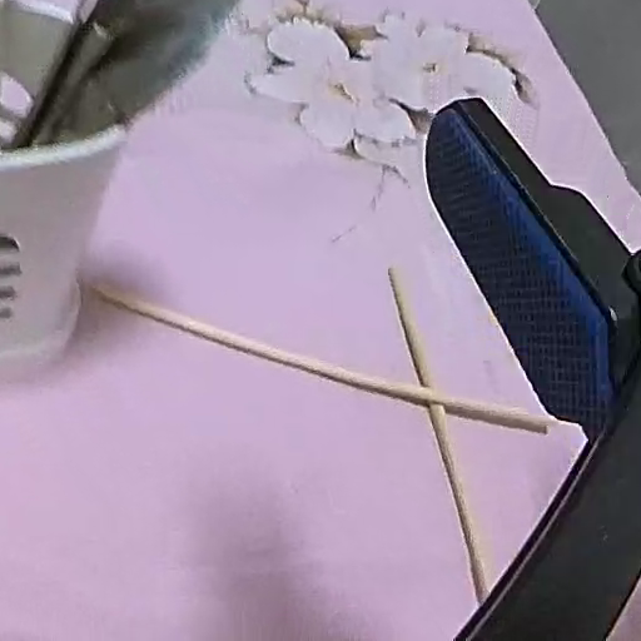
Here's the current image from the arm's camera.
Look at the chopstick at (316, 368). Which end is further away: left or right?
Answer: right
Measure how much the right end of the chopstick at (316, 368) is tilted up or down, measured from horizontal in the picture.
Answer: 17° down
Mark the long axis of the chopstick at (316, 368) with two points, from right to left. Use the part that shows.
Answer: (551, 424) and (86, 284)
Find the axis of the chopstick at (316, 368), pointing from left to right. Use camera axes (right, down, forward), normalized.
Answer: (0.93, 0.33, 0.17)
